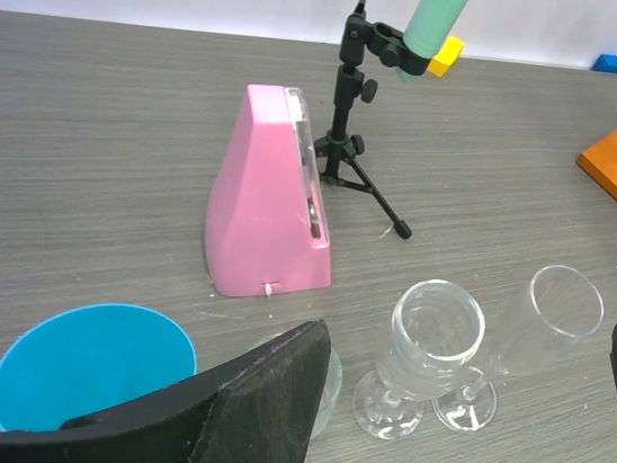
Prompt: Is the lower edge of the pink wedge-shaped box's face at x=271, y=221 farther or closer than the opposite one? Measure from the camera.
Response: Farther

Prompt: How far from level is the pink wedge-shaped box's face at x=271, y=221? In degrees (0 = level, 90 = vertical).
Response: 82°

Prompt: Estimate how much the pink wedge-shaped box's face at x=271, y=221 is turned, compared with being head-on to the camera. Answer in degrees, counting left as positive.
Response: -8

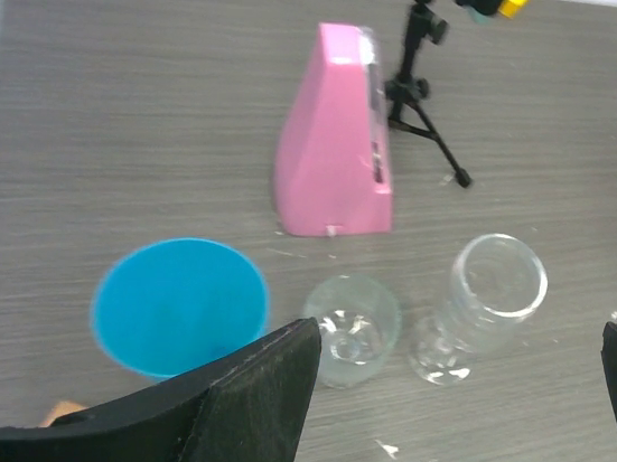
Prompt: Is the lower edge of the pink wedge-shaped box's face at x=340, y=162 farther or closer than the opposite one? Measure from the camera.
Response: Farther

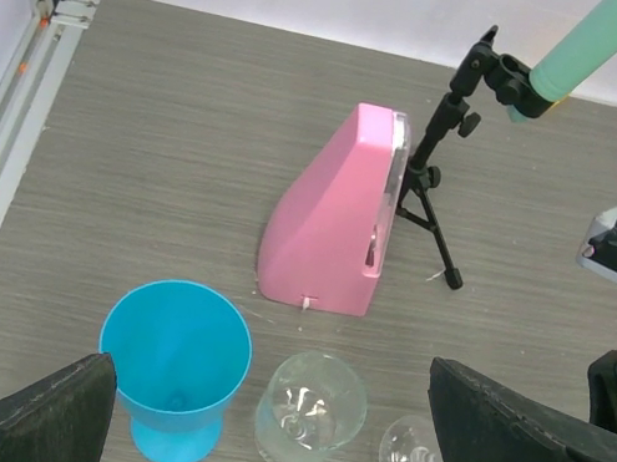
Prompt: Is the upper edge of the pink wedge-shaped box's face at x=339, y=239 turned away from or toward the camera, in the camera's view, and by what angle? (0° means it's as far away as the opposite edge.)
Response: 47° toward

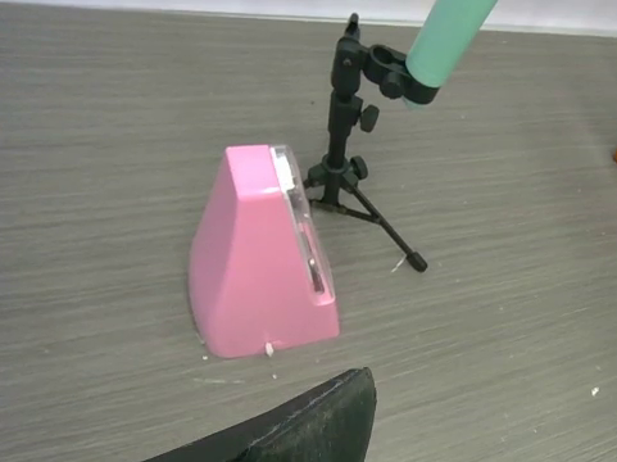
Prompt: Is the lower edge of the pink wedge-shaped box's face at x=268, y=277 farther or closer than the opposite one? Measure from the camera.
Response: Farther

